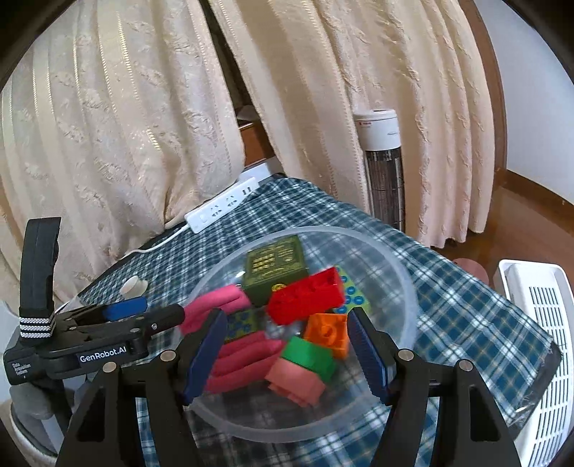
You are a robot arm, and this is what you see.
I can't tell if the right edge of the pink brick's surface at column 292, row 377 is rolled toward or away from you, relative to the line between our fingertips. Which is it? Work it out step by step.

Normal (right, down, forward): (-0.31, -0.76, -0.57)
Line between the fingertips: (1.00, 0.00, -0.01)
Result: toward me

